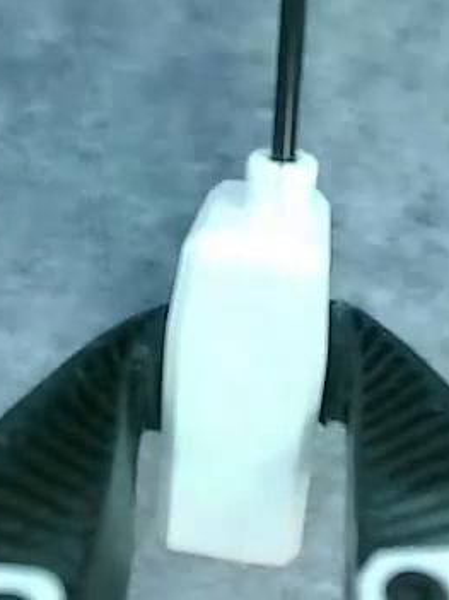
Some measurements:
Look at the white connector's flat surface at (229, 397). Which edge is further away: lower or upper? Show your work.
Normal (right, down, forward): x=-0.14, y=0.30, z=-0.94
Result: Lower

